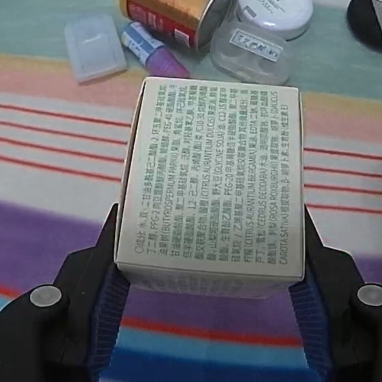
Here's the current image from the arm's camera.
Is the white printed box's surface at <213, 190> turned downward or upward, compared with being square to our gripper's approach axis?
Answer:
upward
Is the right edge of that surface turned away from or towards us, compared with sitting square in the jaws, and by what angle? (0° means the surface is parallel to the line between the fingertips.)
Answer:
0°
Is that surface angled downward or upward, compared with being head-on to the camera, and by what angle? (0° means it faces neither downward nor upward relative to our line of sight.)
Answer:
18° upward
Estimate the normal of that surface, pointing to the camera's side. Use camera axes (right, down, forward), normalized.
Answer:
[-0.01, -0.31, -0.95]
